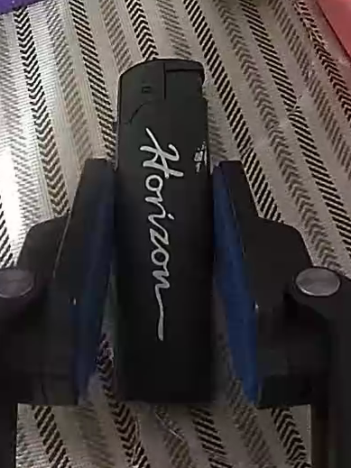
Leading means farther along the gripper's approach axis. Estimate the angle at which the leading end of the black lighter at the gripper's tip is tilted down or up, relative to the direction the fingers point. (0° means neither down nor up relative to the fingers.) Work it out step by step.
Ends: upper [160, 59]; lower [165, 406]
Axis, lower to upper (right, down, forward): [-0.02, -0.99, 0.15]
Fingers: [-0.03, -0.59, 0.81]
Result: 45° up
